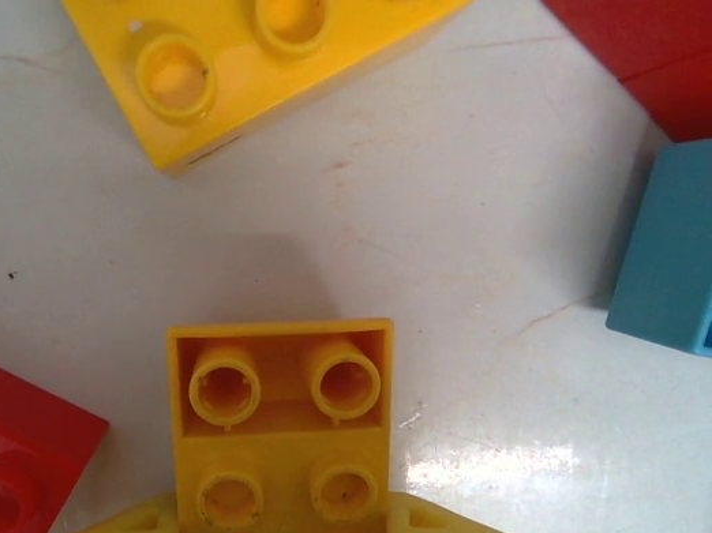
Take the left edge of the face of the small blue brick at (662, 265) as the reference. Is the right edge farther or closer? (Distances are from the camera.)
closer
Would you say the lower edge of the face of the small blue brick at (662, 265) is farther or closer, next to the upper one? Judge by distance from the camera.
closer
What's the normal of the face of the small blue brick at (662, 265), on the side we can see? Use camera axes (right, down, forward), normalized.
[-0.96, -0.19, -0.21]
